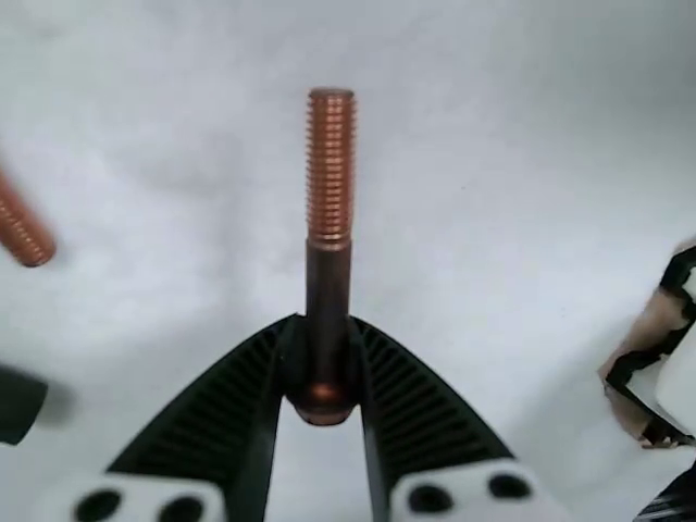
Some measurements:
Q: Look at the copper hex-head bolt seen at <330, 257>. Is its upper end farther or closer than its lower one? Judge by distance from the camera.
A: closer
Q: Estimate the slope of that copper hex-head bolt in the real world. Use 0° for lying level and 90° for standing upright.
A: 2 degrees
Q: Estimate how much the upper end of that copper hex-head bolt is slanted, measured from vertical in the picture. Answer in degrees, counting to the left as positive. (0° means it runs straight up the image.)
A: -2
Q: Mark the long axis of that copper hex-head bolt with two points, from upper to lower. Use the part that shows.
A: <336, 88> and <323, 424>
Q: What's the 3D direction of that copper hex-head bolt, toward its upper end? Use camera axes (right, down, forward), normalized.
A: x=0.05, y=-0.90, z=-0.43
